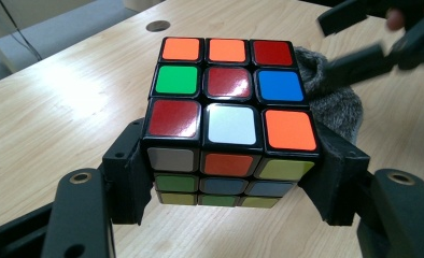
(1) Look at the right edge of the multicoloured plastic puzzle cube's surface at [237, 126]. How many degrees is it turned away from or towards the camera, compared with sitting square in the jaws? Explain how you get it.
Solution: Normal (right, down, forward): [0.06, -0.49, -0.87]
Line between the fingertips: [1.00, 0.01, 0.06]
Result: Away by 1°
